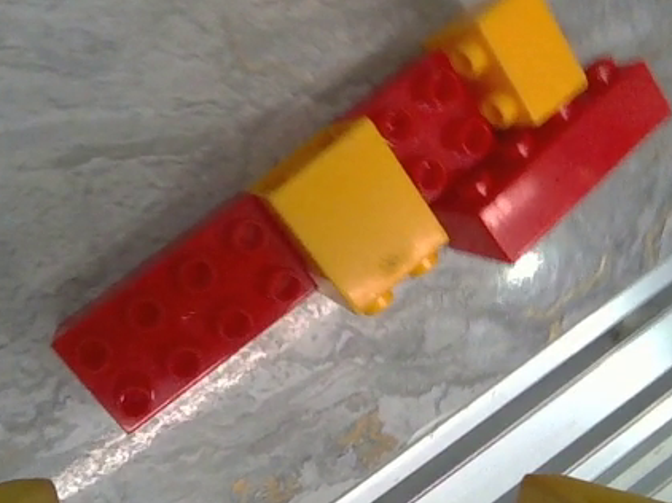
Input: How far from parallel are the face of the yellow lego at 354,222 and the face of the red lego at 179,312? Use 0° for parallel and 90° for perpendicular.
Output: 3 degrees
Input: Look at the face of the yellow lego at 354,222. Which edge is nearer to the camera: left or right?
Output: left
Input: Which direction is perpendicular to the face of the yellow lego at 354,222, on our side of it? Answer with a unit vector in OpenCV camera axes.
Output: (0.33, 0.13, -0.93)
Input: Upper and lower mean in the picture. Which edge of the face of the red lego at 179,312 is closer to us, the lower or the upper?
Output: upper
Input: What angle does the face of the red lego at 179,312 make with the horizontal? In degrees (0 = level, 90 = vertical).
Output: 3 degrees
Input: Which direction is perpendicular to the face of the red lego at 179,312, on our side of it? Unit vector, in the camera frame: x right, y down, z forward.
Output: (0.32, 0.09, -0.94)
